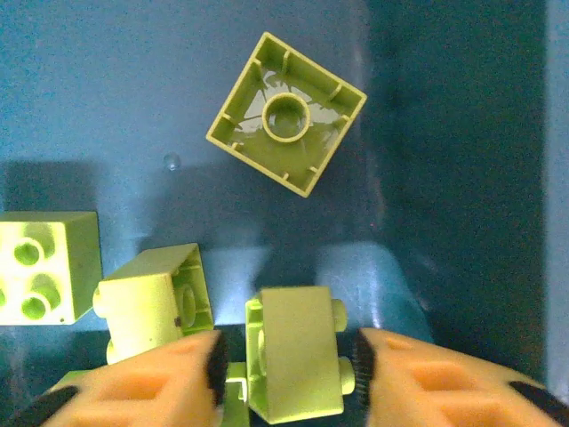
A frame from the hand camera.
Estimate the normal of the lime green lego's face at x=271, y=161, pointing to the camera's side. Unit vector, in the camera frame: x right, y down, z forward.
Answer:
x=0.02, y=0.14, z=-0.99
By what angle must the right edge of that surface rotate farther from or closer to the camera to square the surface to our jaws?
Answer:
turn it closer to the camera by 1°
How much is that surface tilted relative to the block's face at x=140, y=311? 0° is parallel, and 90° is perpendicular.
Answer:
3°
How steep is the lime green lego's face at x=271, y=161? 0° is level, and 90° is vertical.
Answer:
0°
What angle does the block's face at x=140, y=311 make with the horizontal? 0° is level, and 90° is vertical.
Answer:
4°
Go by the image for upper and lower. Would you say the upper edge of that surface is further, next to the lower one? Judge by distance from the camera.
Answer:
no
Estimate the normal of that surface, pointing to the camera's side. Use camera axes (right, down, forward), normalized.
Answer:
x=0.07, y=0.12, z=-0.99
